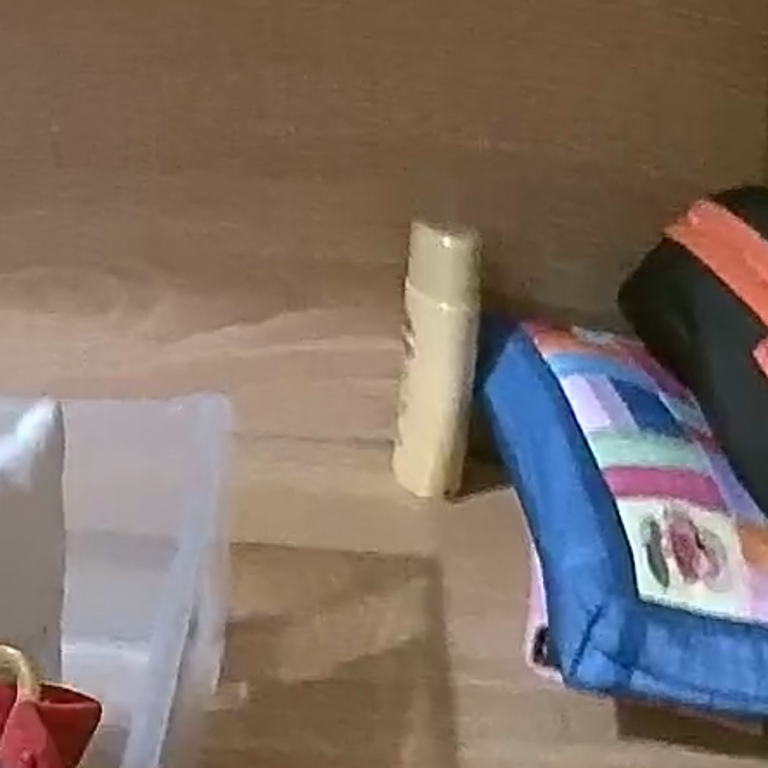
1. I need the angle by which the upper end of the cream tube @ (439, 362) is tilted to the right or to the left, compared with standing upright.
1 degree to the left
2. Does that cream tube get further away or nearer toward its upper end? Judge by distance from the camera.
nearer
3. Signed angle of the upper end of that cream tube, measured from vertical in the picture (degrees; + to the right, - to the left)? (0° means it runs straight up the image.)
4
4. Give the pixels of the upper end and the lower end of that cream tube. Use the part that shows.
(445, 225) and (425, 500)
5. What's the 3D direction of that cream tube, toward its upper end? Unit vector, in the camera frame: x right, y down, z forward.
x=0.08, y=-0.91, z=-0.42
